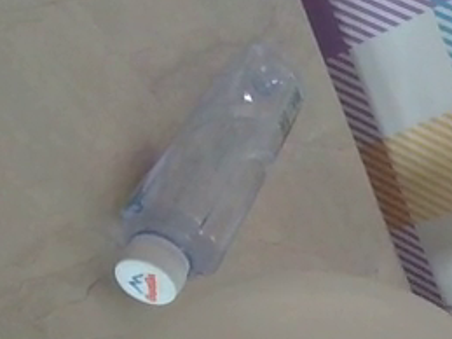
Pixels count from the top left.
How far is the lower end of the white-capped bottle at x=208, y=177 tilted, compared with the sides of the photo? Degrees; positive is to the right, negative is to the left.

-30

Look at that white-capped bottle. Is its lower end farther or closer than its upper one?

closer

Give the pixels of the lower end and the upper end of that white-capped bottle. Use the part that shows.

x=138, y=299 and x=280, y=53

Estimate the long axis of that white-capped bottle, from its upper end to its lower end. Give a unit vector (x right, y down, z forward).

[-0.37, 0.65, -0.67]

